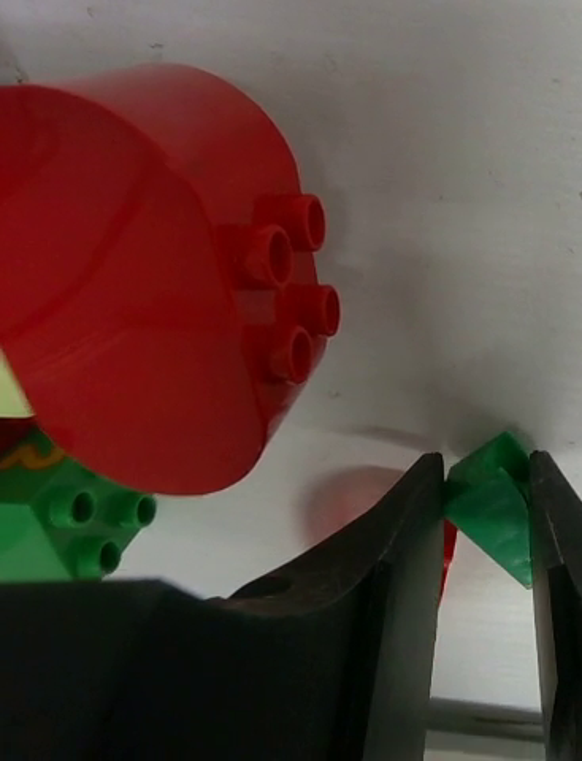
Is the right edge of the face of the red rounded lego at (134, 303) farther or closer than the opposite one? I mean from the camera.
closer

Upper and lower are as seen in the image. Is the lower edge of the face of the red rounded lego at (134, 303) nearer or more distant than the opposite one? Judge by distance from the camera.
more distant

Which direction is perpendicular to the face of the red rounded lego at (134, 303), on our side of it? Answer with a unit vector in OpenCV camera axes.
x=-0.34, y=0.51, z=-0.79

